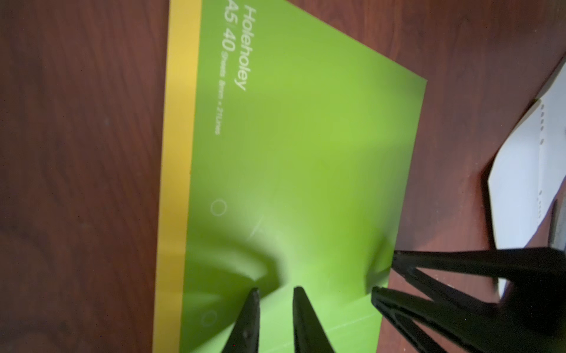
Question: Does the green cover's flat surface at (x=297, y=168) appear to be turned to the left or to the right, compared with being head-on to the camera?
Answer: to the right

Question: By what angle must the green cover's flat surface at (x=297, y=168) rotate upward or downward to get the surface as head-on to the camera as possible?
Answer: turn it 8 deg upward

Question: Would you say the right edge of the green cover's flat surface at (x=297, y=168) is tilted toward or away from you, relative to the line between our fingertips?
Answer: away from me

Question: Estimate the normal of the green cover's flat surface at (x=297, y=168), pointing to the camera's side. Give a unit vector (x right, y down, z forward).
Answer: [0.47, 0.14, -0.87]

